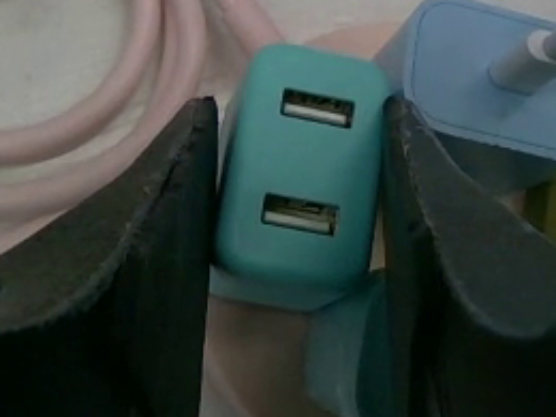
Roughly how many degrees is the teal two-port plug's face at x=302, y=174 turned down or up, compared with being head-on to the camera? up by 7°
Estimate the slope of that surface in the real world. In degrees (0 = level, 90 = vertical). 5°
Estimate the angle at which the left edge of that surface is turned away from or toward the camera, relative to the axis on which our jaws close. toward by 12°
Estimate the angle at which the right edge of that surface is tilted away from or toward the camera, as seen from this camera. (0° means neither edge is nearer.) away by 10°
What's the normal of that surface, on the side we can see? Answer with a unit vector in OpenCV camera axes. x=0.14, y=-0.09, z=-0.99
